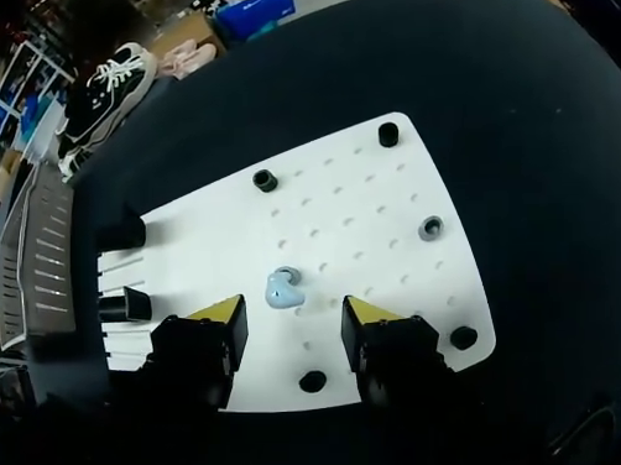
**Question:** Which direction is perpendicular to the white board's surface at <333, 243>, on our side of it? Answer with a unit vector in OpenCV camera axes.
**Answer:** (-0.26, -0.21, -0.94)

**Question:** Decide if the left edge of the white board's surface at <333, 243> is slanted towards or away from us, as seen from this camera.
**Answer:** away

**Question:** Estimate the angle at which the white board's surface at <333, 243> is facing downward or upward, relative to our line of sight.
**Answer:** 10 degrees up

